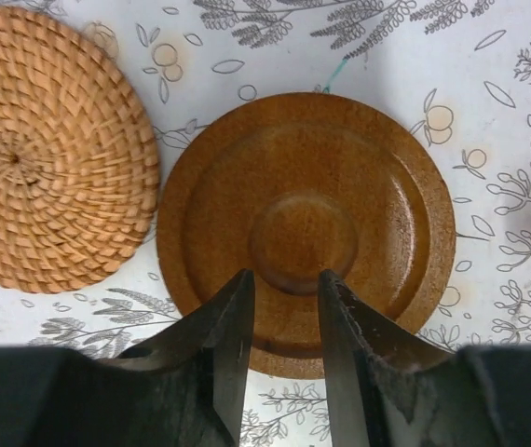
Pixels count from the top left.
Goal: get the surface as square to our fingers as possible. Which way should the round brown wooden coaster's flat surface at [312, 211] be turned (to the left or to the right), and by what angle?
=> Turn it 6° to the right.
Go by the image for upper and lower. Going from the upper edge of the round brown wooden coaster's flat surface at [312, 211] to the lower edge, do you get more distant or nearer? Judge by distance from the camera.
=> More distant.
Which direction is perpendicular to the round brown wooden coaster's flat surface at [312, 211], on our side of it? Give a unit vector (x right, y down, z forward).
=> [-0.14, 0.26, -0.95]
